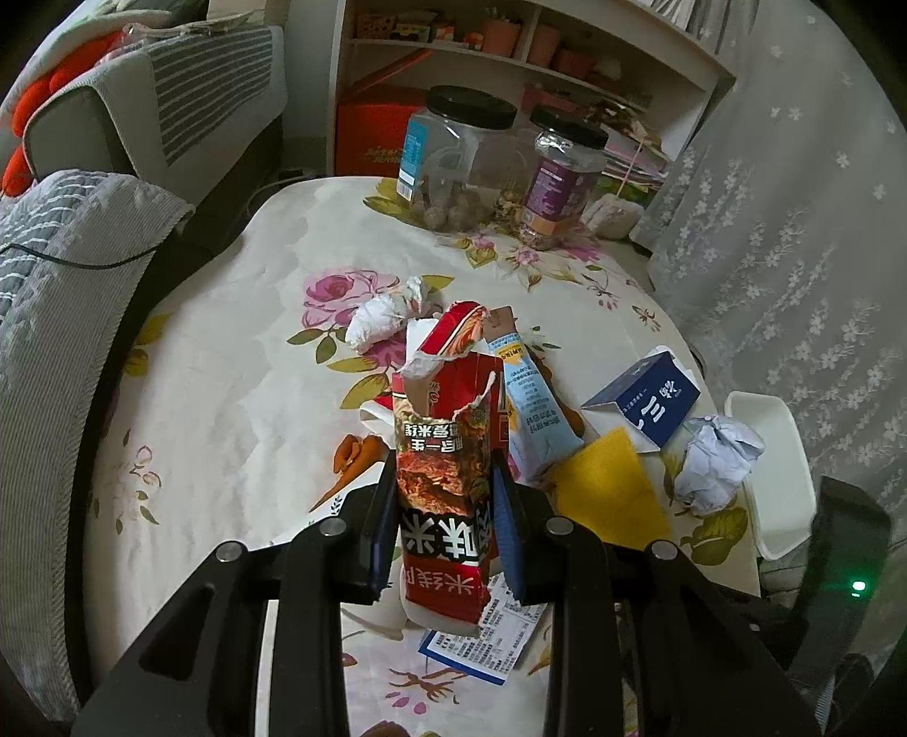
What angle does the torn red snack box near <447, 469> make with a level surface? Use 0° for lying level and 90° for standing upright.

25°

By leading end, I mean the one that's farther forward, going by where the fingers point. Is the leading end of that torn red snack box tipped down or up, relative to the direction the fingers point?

Up

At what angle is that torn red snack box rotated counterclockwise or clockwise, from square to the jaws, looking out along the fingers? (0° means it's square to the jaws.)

3° clockwise

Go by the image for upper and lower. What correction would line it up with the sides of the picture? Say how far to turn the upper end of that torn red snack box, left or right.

Turn it 3° left

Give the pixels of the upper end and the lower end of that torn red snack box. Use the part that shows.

<454, 302> and <439, 633>

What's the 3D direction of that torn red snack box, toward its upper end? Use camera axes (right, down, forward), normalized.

(0.04, -0.99, 0.15)

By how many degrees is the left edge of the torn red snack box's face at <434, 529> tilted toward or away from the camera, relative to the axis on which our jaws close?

13° away from the camera

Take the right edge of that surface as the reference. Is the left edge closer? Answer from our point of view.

No

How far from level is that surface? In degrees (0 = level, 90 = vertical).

38°

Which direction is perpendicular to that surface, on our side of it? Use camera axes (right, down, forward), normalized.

(-0.19, -0.04, -0.98)

